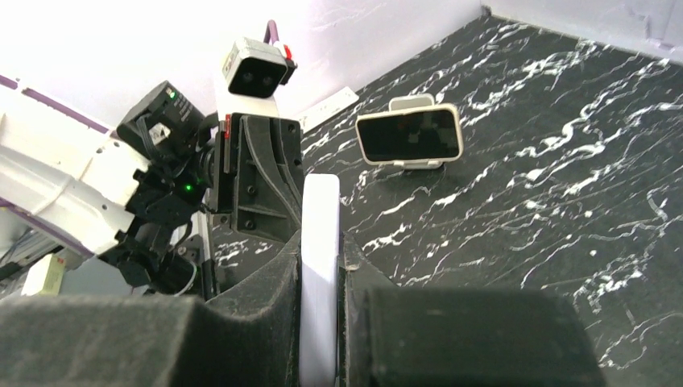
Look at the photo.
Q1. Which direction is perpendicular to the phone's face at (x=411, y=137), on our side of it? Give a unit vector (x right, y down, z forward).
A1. (-0.50, 0.50, -0.71)

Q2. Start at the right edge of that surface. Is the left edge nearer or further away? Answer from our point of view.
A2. further away

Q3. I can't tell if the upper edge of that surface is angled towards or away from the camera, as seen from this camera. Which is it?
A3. towards

